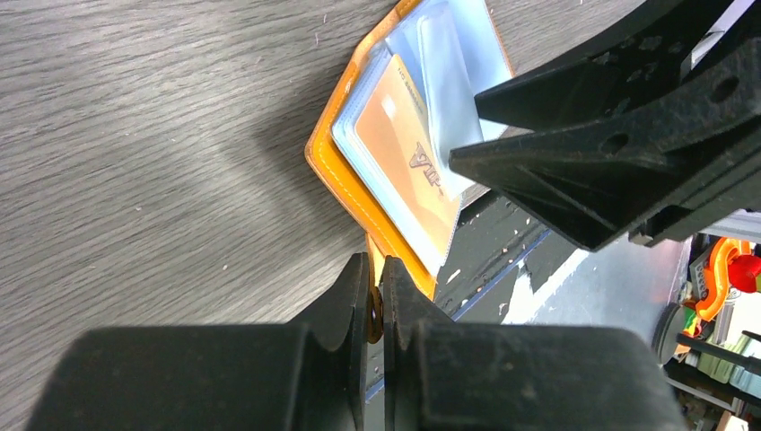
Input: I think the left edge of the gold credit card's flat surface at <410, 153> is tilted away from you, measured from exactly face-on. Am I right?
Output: no
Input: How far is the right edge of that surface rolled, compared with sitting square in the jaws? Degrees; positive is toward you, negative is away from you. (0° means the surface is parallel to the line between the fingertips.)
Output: -53
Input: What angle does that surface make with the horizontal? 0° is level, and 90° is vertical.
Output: 21 degrees
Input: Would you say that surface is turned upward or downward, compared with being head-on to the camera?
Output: upward
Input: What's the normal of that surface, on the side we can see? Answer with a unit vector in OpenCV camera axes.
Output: [0.80, -0.07, -0.59]
